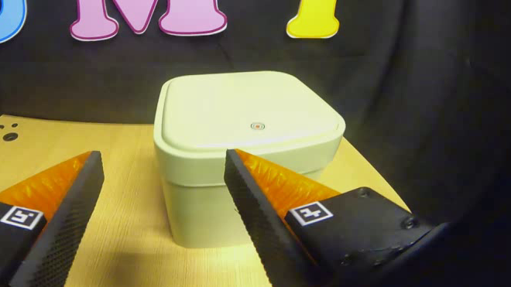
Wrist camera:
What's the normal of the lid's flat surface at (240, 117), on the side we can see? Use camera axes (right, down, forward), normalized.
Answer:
(0.11, -0.76, -0.64)
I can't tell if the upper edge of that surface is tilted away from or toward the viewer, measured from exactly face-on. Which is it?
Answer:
Away.
